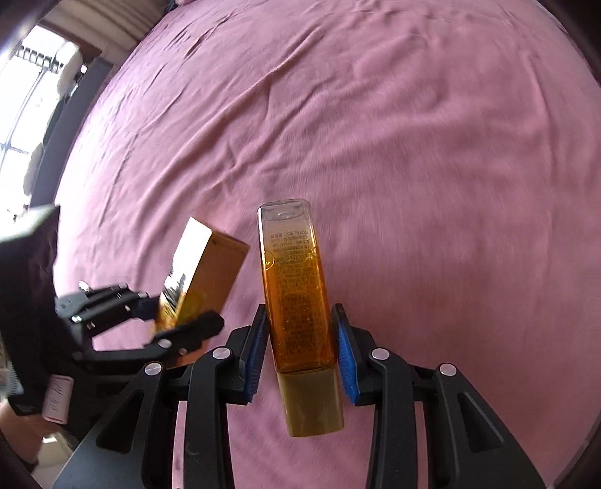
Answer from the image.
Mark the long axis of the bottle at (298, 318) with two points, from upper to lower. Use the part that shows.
(282, 200) and (317, 435)
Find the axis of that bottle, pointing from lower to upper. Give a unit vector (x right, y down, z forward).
x=-0.15, y=-0.93, z=0.33
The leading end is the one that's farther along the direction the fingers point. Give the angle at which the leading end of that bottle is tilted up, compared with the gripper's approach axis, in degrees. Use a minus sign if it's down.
57
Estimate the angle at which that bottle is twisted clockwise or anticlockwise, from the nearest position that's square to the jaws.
10 degrees anticlockwise.
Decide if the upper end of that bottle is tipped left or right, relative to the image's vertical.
Left.
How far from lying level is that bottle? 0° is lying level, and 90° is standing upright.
8 degrees.
